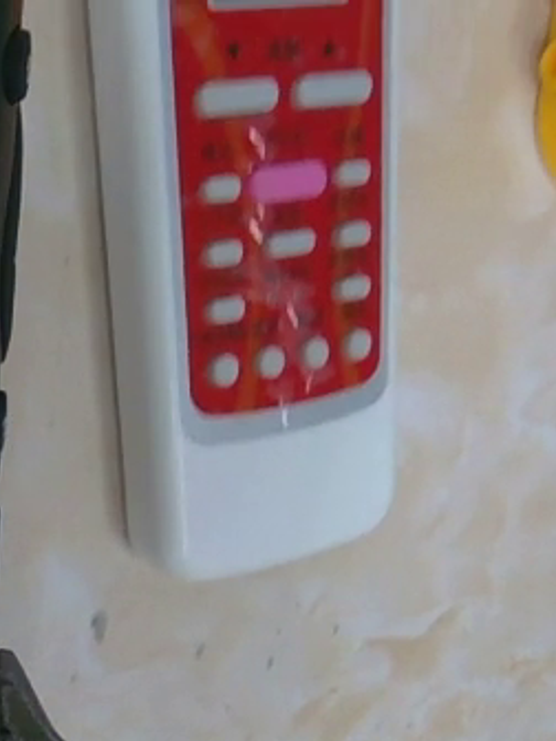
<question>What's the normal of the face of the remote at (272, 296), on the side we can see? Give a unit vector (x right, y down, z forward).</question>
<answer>(0.61, 0.13, -0.79)</answer>
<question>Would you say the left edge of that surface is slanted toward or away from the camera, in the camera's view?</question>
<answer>Toward the camera</answer>
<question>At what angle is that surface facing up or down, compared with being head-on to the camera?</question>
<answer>4 degrees down</answer>
